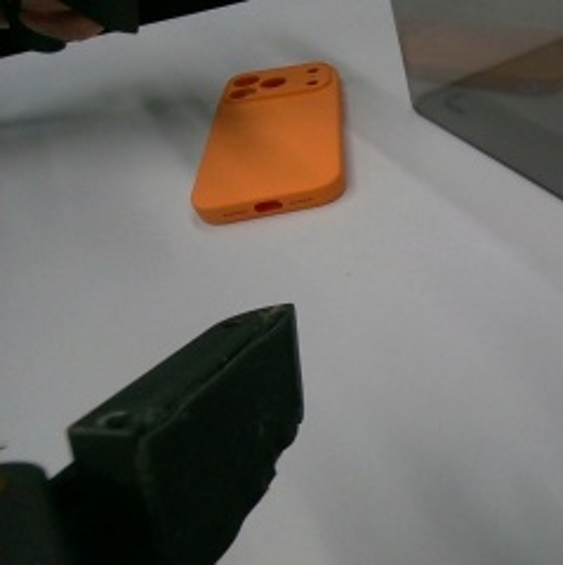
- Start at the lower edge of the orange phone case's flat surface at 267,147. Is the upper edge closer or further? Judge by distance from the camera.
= further
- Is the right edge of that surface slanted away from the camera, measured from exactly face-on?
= no
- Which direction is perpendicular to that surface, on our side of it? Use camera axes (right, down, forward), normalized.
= x=-0.34, y=-0.69, z=-0.64
